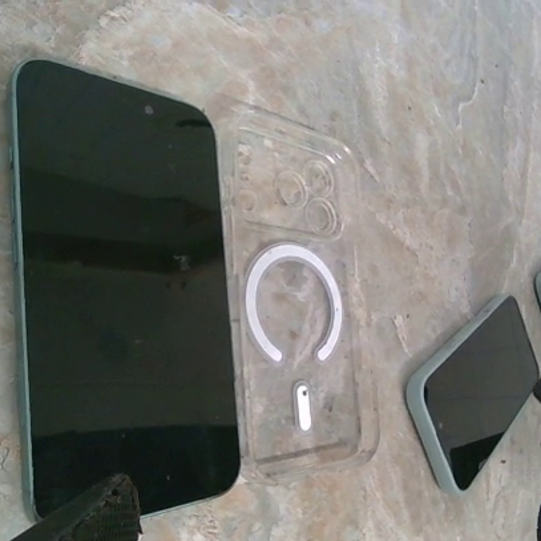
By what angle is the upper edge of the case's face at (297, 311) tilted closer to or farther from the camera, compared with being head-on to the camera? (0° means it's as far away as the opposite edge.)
farther from the camera by 13 degrees
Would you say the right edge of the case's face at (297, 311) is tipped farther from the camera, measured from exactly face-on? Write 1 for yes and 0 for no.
1
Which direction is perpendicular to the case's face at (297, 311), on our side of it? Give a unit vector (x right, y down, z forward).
(0.62, -0.22, -0.75)
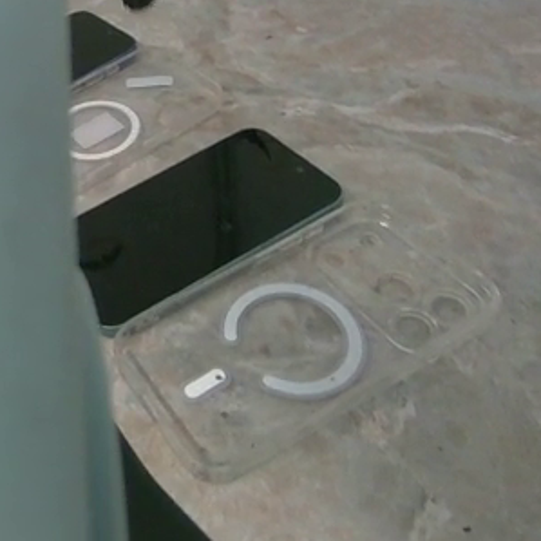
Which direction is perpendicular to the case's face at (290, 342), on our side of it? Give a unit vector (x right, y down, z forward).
(0.07, -0.61, -0.79)
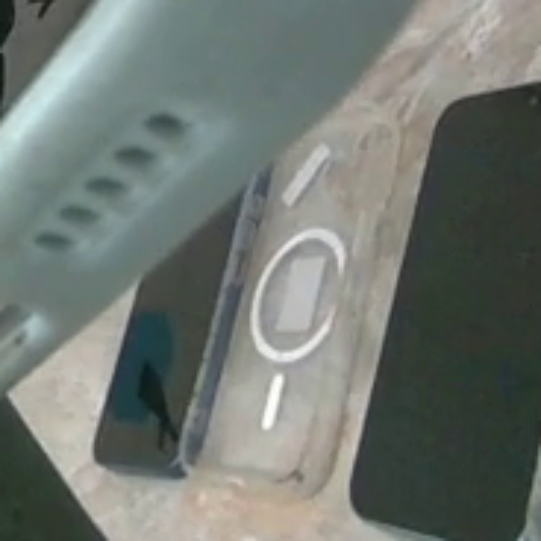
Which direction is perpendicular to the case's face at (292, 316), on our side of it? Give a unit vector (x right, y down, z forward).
(-0.75, -0.40, -0.53)
